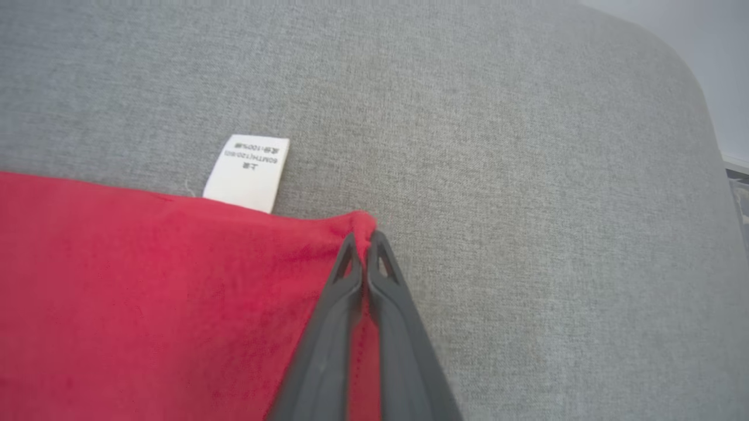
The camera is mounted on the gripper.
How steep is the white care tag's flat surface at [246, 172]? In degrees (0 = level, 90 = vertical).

6°

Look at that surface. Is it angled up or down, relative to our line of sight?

Up

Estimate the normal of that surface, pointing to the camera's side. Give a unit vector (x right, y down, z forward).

x=0.10, y=-0.31, z=-0.94

